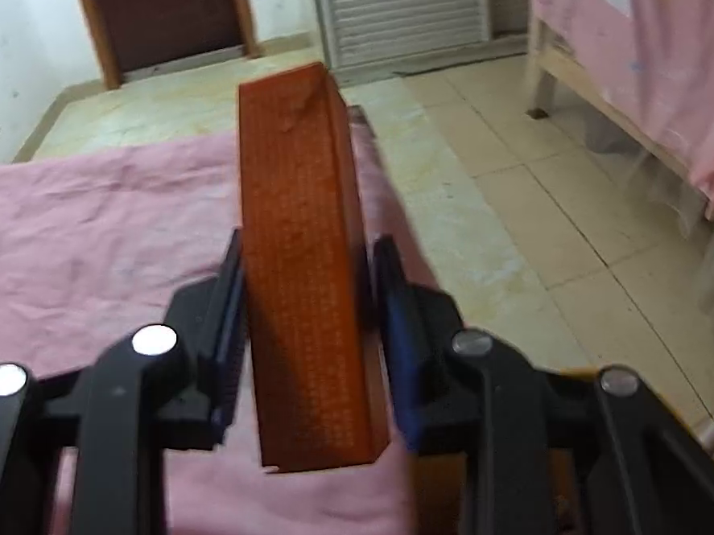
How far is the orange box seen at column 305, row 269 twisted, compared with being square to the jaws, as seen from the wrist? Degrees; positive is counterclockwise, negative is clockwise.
7
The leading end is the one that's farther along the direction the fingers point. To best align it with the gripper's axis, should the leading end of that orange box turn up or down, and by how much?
Turn it down by 47°.
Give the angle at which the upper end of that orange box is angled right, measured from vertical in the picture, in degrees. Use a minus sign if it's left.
-5
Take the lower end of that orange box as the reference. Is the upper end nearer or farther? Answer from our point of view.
Farther.
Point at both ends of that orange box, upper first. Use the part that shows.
column 288, row 66 and column 324, row 469
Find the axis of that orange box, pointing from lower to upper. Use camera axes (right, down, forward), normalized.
[-0.12, -0.97, 0.21]
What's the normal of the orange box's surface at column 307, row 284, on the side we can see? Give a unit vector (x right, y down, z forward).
[-0.18, -0.19, -0.96]
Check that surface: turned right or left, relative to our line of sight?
Left.
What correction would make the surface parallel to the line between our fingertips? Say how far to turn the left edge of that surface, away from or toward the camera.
Turn it toward the camera by 16°.
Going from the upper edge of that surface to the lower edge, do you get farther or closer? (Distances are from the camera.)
Closer.
